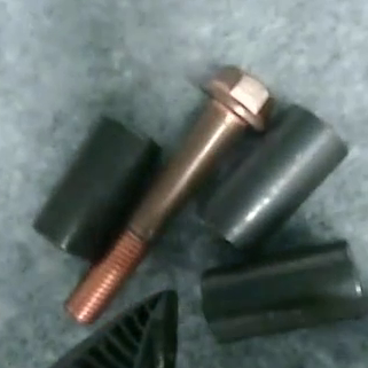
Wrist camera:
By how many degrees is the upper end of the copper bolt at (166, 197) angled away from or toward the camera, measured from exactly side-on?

Toward the camera by 12 degrees

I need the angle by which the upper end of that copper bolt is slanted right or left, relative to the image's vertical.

Right by 37 degrees

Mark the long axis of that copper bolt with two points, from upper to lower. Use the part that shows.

(255, 78) and (74, 318)

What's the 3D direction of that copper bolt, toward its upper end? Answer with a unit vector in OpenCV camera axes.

x=0.60, y=-0.79, z=-0.14

